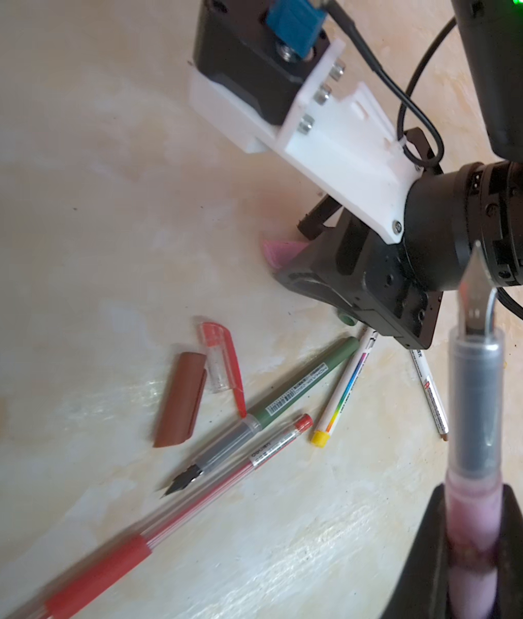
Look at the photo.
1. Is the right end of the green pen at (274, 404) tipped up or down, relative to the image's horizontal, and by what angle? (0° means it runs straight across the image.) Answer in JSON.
{"direction": "up", "degrees": 40}
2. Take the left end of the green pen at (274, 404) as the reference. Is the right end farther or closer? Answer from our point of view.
Farther.
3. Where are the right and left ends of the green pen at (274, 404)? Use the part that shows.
(355, 337) and (165, 495)
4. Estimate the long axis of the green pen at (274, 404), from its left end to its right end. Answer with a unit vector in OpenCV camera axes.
[0.78, -0.50, 0.38]
